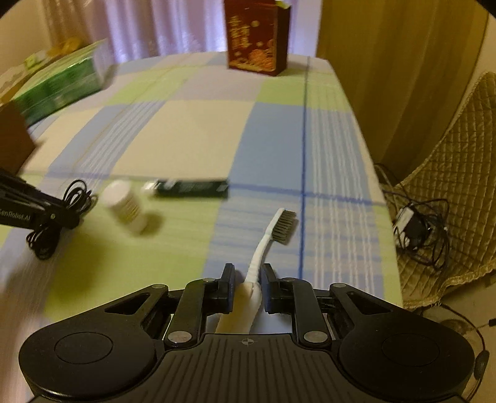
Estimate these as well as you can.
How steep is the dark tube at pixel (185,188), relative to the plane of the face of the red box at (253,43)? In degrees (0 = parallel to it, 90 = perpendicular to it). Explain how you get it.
Ends: right (228,190); left (142,188)
Axis, left to right (right, down, forward): [1.00, 0.04, 0.08]
Other normal: [-0.48, 0.71, -0.51]
Result: 30 degrees.
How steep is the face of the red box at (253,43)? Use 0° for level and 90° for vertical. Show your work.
Normal (right, down, forward): [-0.48, 0.71, -0.51]
Up: [-0.01, -0.61, -0.79]
Result: 89 degrees.
